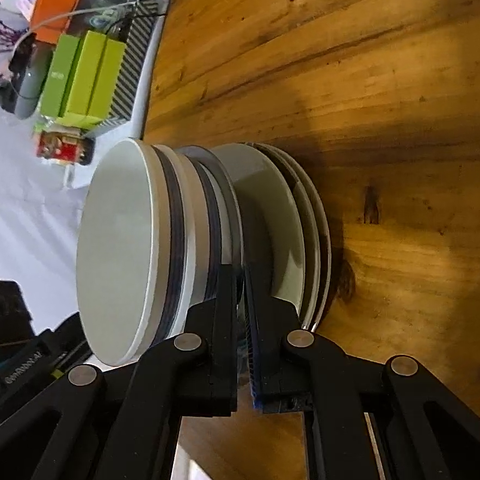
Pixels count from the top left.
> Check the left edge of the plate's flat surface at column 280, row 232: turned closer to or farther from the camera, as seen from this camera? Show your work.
Normal (right, down, forward): (-0.73, -0.06, -0.68)
Result: farther
